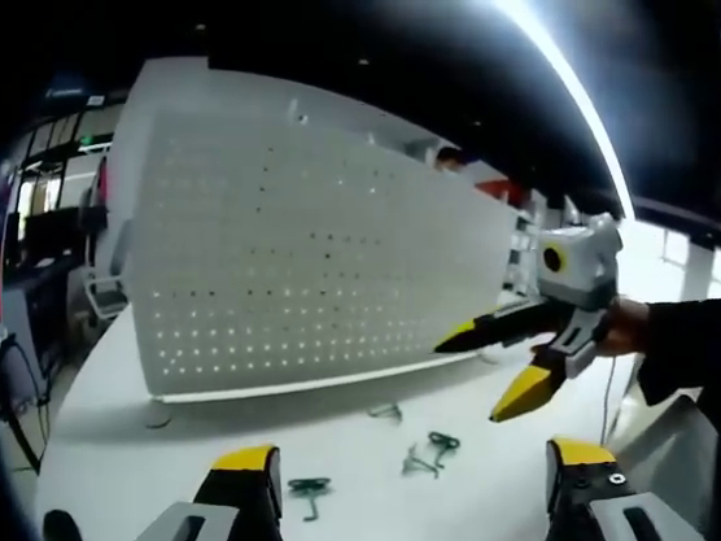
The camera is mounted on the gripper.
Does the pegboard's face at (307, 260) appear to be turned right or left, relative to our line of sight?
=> Right.
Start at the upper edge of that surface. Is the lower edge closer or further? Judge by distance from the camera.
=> Further.
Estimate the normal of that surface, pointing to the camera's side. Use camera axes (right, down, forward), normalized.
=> (0.47, 0.20, -0.86)
